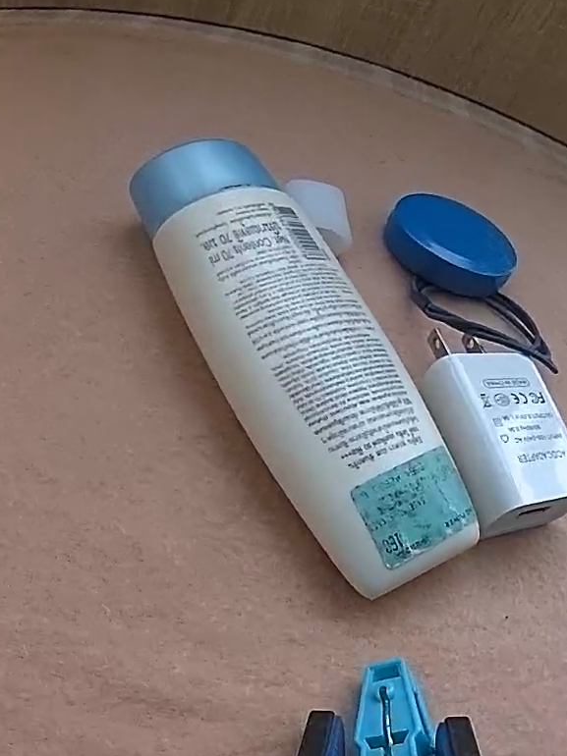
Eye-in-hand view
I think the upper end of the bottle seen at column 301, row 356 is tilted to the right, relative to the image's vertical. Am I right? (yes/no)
no
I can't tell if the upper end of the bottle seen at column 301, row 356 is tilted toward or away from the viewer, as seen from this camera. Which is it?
away
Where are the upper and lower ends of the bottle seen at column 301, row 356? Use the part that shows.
column 167, row 149 and column 433, row 570
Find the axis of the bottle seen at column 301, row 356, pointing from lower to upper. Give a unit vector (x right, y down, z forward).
x=-0.49, y=-0.79, z=0.36
